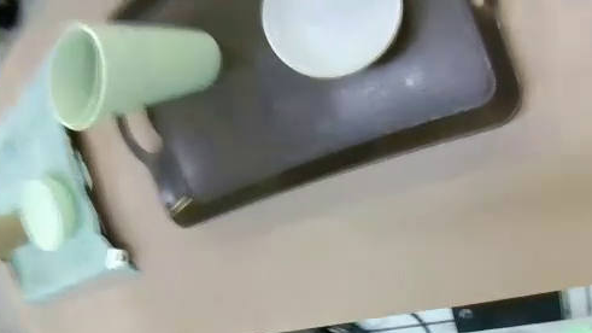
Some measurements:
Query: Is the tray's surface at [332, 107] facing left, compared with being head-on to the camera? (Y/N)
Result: Y
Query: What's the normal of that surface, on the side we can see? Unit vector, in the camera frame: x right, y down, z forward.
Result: x=-0.45, y=0.21, z=-0.87
